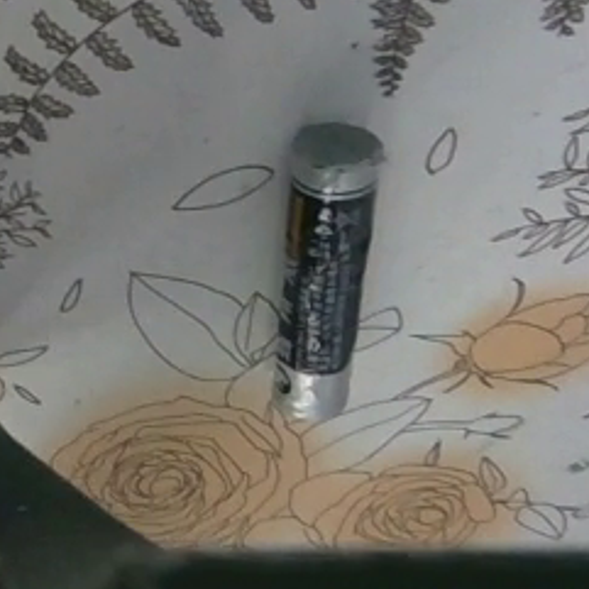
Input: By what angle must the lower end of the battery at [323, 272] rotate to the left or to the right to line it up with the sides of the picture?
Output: Turn it to the right by 5 deg.
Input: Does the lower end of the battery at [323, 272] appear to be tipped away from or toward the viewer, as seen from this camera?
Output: Away from the viewer.
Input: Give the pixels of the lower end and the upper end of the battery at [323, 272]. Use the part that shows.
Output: [310, 420] and [336, 123]
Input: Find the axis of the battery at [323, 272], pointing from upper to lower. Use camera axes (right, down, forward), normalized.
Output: (-0.06, 0.77, 0.64)
